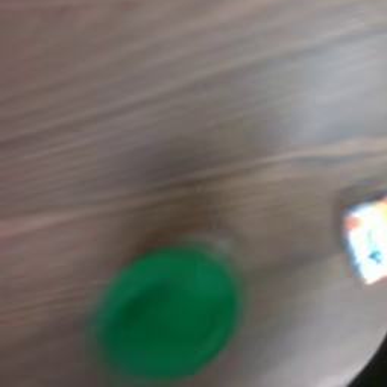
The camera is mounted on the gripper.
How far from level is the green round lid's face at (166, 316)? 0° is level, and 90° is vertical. 4°.
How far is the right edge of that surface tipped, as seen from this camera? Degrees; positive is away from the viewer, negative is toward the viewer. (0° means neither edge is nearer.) -13
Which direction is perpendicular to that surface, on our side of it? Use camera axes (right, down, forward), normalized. x=-0.19, y=0.04, z=-0.98
